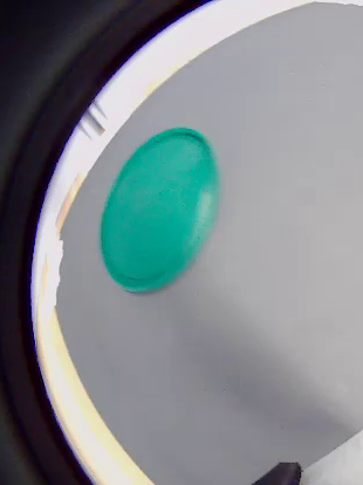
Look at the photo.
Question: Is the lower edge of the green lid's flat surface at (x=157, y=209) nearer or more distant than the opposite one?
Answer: nearer

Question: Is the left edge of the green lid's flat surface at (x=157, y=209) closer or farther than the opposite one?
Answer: farther

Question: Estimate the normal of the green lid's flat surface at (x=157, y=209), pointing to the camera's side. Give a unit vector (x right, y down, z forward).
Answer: (-0.44, -0.20, -0.88)

